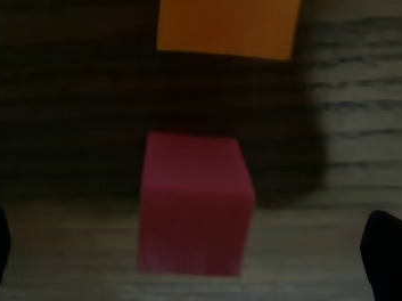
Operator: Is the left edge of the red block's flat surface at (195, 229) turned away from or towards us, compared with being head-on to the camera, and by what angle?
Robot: 3° towards
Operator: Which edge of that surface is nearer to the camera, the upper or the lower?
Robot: Upper
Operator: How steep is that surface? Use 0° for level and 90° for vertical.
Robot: 3°
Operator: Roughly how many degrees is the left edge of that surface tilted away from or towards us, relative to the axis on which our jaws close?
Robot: 4° towards
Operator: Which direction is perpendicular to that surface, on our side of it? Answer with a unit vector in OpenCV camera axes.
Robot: (0.06, 0.42, -0.90)
